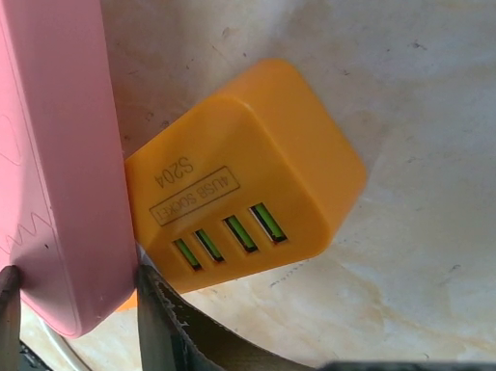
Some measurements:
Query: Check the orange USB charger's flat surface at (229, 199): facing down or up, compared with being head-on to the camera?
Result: down
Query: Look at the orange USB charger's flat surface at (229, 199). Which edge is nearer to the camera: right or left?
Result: the right edge
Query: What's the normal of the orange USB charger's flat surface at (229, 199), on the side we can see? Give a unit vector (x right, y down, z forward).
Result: (-0.36, 0.47, -0.81)
